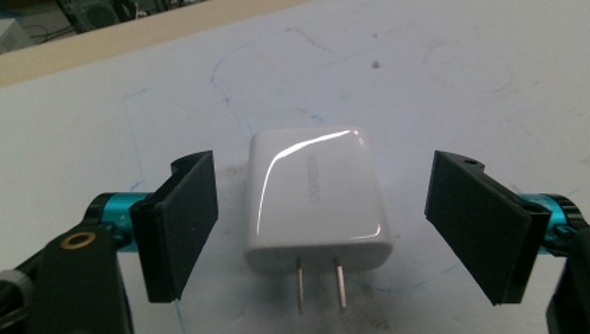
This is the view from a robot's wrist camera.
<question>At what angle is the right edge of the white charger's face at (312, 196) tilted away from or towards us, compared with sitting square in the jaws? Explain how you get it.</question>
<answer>Normal (right, down, forward): (-0.03, -0.58, -0.81)
Line between the fingertips: (1.00, 0.00, 0.00)
Result: 2 deg towards</answer>
